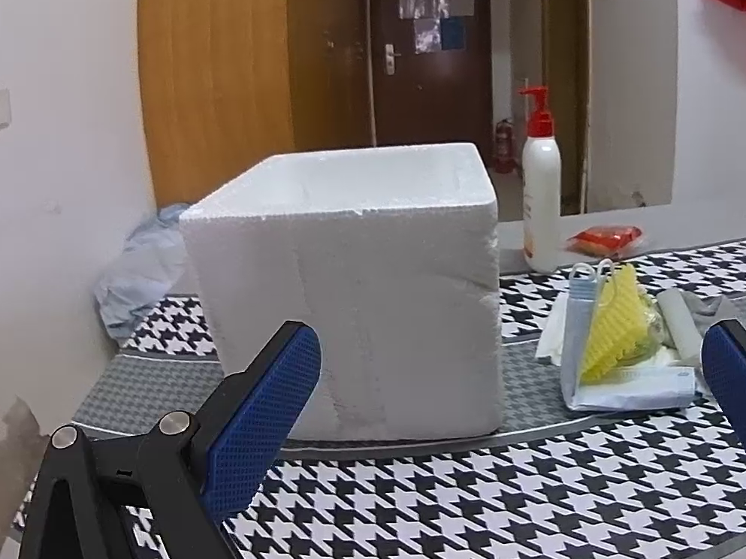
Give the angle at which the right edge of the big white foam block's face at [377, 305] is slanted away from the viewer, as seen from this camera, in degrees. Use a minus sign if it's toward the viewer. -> -4
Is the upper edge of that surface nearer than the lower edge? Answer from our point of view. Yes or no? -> yes
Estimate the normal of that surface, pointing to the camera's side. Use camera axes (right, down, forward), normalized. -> x=-0.08, y=0.44, z=-0.89
